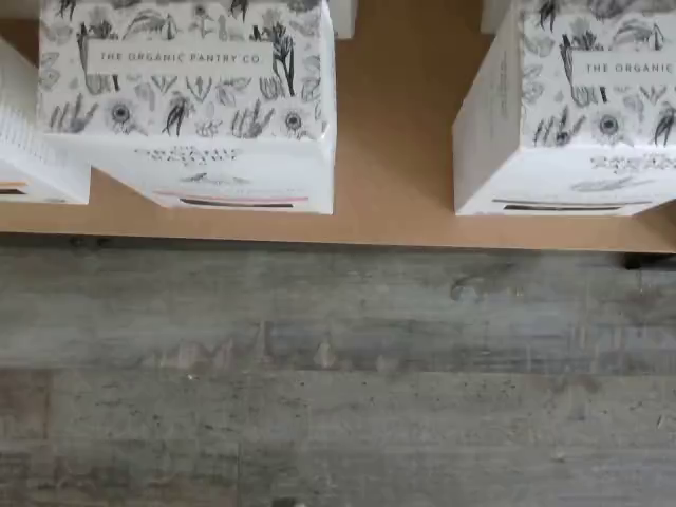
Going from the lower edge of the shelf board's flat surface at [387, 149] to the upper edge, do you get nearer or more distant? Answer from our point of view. More distant.
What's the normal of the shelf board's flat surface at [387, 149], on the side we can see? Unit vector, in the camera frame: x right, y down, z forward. x=-0.02, y=-0.09, z=-1.00
